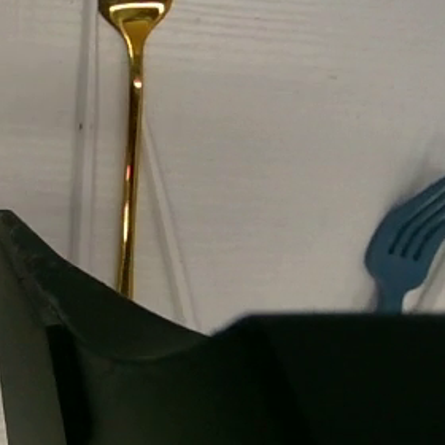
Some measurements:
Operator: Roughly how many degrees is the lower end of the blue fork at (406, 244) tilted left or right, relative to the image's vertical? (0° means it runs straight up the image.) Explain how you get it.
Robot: Ends: lower (378, 311); upper (435, 176)
Result: Left by 23 deg
